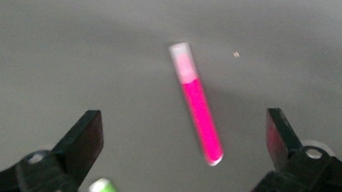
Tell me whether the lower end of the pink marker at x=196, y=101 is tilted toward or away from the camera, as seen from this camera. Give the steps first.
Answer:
Ends: lower x=217, y=164; upper x=177, y=44
Axis, upper to lower (right, down, forward): (0.32, 0.84, 0.44)
Result: Away from the camera.
